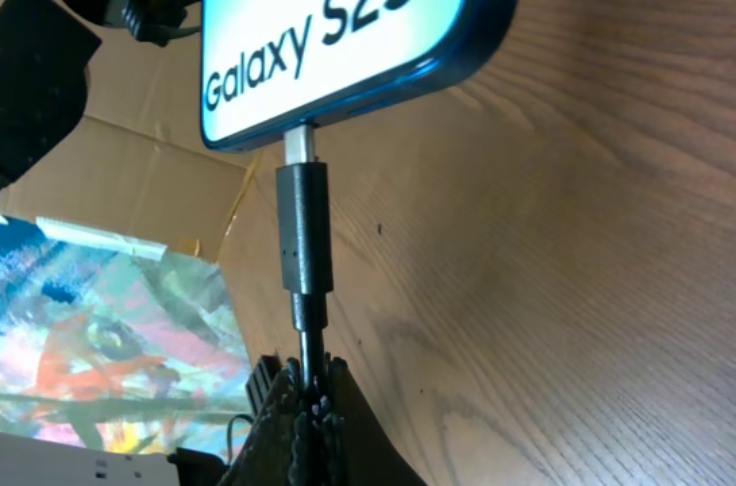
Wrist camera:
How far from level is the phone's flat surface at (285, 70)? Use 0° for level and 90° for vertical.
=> 17°
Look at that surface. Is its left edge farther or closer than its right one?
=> Farther
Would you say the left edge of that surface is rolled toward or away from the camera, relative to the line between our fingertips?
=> Away
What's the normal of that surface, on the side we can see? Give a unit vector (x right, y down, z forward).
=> [-0.69, 0.02, -0.72]
